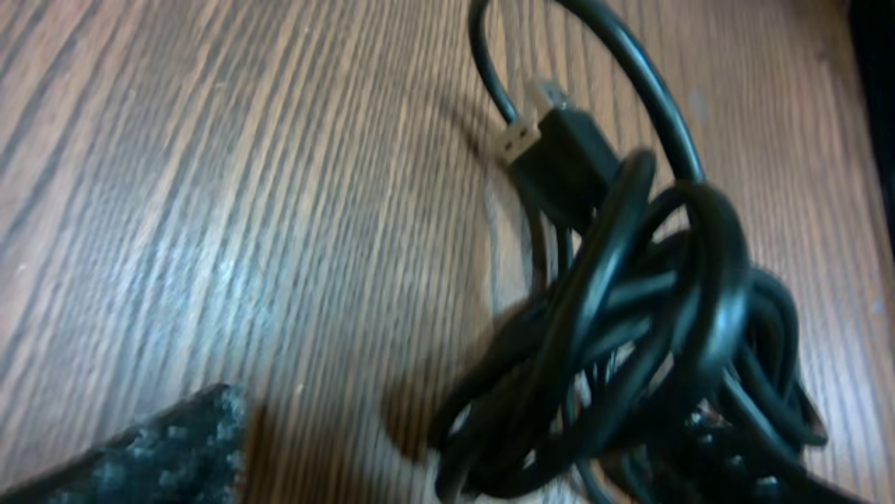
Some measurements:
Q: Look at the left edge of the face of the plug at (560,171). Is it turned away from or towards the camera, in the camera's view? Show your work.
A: Normal (right, down, forward): [-0.75, 0.37, -0.55]
Result: away
